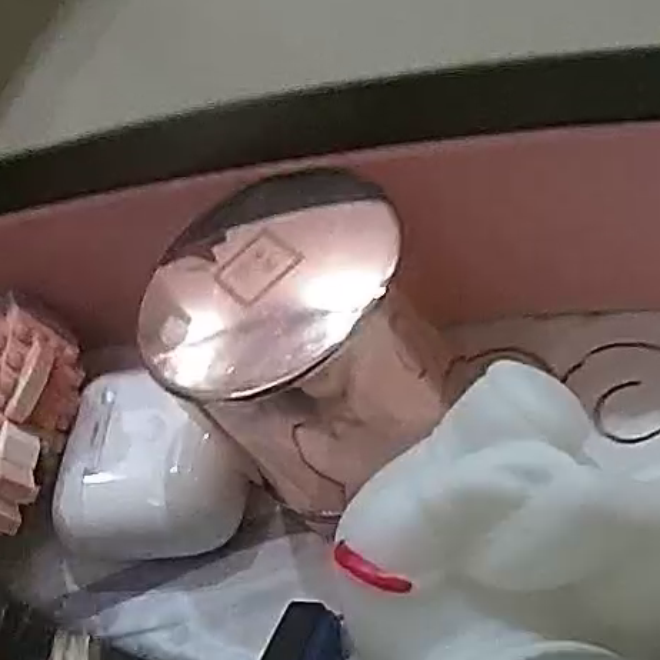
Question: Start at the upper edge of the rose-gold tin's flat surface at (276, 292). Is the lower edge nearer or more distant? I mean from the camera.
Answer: Nearer.

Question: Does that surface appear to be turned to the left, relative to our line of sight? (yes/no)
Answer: Yes.

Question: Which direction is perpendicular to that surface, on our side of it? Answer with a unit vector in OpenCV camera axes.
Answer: x=-0.37, y=-0.56, z=-0.74

